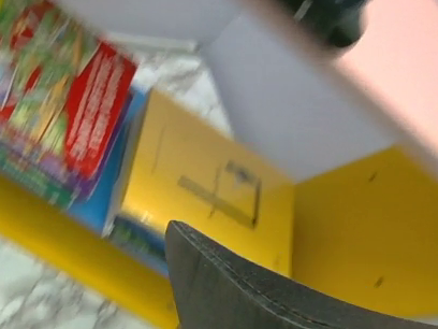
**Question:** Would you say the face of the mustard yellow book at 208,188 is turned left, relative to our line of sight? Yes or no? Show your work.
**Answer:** Normal (right, down, forward): [0.71, -0.34, -0.61]
Result: no

